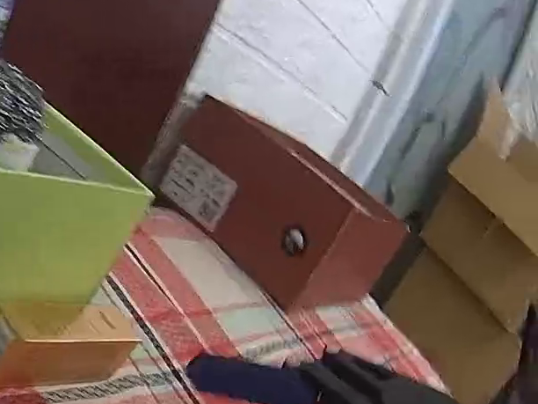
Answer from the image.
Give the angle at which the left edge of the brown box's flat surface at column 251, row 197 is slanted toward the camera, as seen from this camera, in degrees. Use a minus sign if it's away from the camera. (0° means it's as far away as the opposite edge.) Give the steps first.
Normal (right, down, forward): x=-0.38, y=-0.07, z=-0.92
Result: -24
